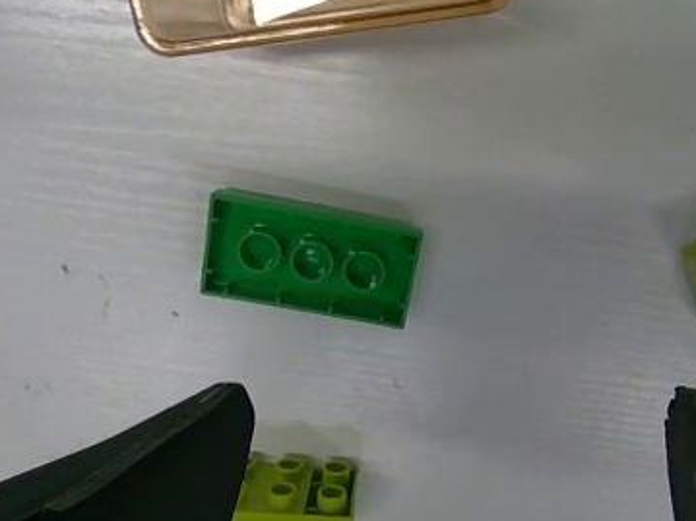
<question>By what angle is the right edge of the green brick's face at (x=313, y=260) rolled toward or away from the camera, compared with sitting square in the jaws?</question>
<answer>away from the camera by 5°</answer>
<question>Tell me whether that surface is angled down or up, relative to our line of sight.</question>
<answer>down</answer>
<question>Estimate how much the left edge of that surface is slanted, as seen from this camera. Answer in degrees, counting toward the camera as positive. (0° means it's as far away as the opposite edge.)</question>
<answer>-7</answer>
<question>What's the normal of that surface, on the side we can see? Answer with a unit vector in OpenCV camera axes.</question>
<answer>x=-0.07, y=0.22, z=-0.97</answer>
